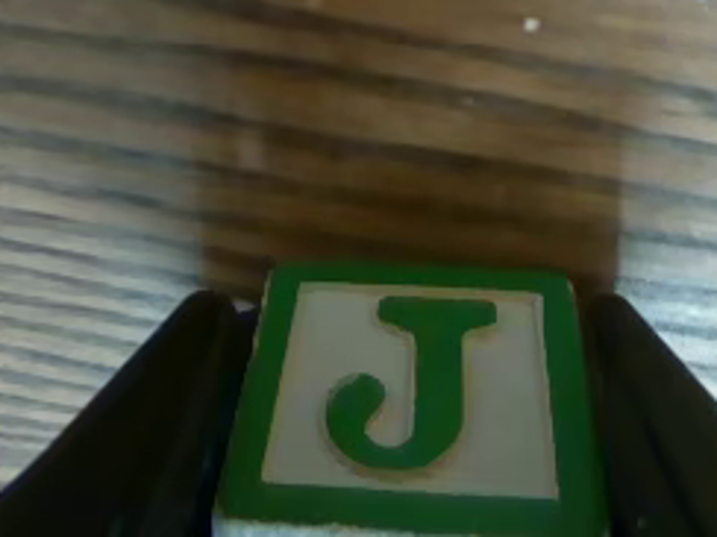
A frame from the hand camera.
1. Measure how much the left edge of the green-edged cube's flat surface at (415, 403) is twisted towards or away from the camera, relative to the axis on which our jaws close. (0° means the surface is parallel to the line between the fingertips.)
away by 1°
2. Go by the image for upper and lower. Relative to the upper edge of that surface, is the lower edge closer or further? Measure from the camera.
closer
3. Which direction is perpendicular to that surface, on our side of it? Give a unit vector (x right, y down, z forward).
(-0.02, -0.69, -0.73)
